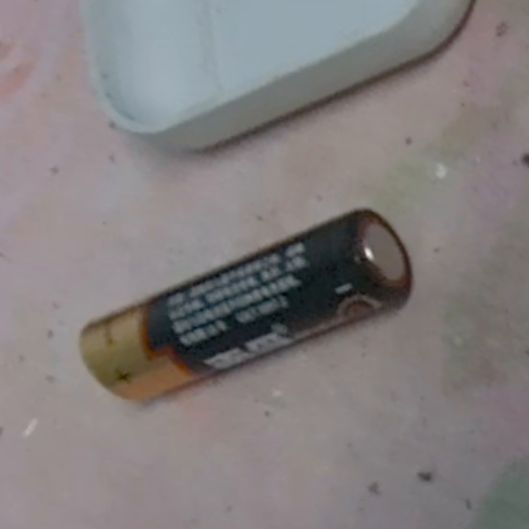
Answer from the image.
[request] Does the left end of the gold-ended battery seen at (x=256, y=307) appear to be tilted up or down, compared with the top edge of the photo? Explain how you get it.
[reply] Ends: left (x=92, y=375); right (x=404, y=247)
Result: down
